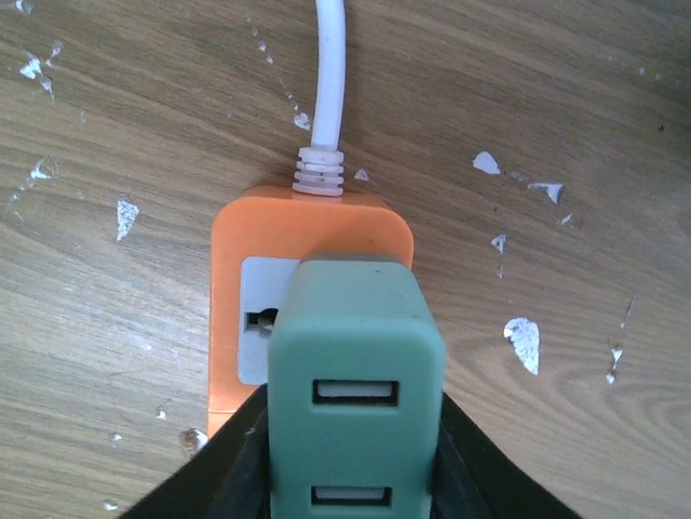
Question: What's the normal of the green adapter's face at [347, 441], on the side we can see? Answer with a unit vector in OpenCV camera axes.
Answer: x=0.03, y=0.20, z=-0.98

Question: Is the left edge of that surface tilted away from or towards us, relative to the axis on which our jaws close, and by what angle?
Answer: towards by 2°

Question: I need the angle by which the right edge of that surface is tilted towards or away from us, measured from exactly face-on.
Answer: away by 2°

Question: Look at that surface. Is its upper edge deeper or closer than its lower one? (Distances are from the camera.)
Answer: closer

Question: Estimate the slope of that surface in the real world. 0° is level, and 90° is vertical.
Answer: 3°

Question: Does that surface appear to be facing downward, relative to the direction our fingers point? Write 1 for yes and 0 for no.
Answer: 0

